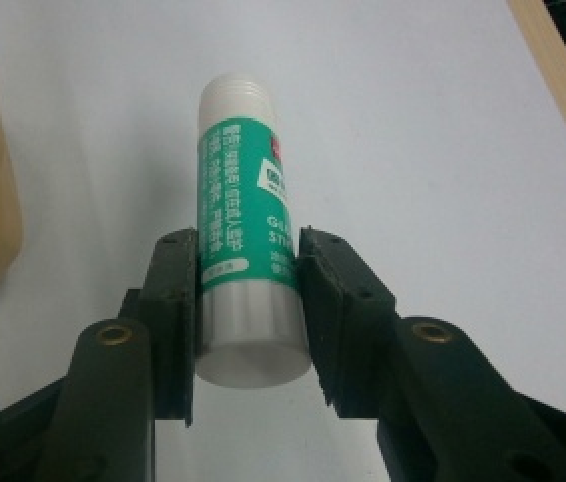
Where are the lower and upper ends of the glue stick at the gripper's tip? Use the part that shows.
[255, 387] and [232, 74]
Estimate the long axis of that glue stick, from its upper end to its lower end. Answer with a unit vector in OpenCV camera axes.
x=0.11, y=0.87, z=-0.48
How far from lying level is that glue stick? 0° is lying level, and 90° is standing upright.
11 degrees.
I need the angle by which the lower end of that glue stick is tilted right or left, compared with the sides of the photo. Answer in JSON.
{"direction": "right", "degrees": 4}
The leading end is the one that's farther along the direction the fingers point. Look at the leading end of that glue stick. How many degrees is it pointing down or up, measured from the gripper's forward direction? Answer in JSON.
{"direction": "up", "degrees": 42}
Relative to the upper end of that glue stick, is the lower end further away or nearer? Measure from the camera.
Nearer.
